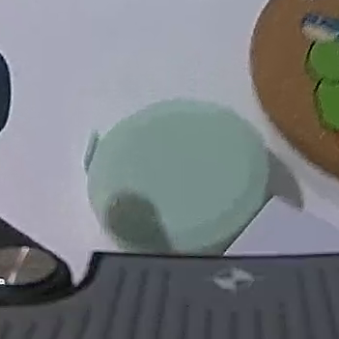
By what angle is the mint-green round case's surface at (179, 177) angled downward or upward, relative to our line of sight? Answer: 30° upward.
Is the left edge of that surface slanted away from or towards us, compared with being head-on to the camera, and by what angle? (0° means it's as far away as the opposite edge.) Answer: 7° away from us.
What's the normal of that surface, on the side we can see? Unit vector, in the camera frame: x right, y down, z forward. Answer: (-0.11, -0.51, -0.85)
